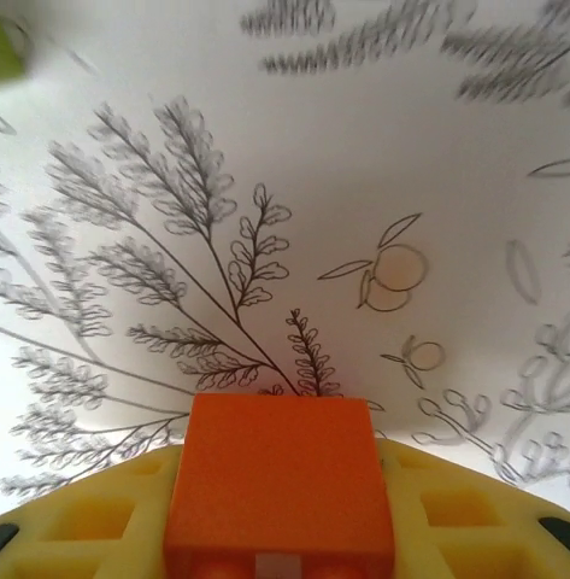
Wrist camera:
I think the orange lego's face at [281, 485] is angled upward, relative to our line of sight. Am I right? Yes.
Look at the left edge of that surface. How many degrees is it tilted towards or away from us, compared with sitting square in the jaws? 1 degree towards.
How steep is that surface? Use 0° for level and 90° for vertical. 79 degrees.
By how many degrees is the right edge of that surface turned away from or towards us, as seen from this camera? 2 degrees away.
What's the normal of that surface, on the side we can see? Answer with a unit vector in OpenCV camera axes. (0.03, -0.76, -0.65)
